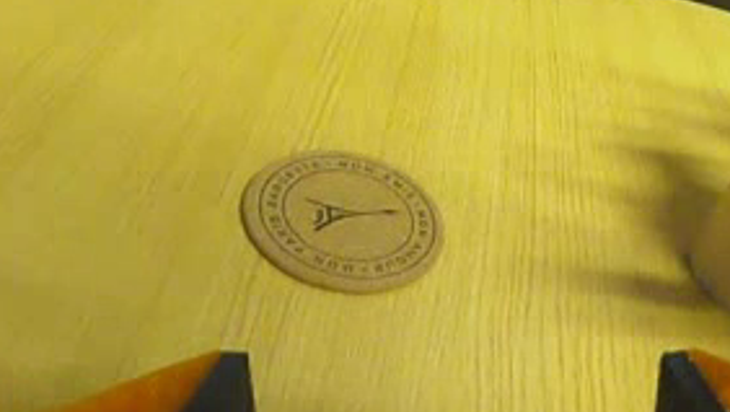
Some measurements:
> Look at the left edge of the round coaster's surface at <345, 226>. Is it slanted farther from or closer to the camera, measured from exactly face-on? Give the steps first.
Normal (right, down, forward): (0.22, -0.67, -0.71)
Result: closer
